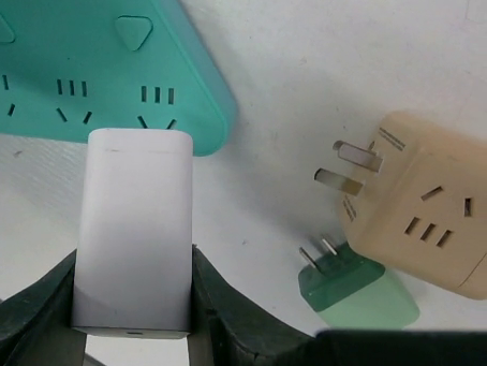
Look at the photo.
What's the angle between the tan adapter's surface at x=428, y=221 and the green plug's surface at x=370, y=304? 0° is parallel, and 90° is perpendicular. 4°
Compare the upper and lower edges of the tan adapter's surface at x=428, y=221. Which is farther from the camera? lower
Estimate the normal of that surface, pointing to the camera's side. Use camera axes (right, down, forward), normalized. [-0.07, 0.28, -0.96]
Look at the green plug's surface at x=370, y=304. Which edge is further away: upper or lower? lower
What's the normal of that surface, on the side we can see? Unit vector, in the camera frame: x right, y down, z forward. [-0.01, 0.32, -0.95]
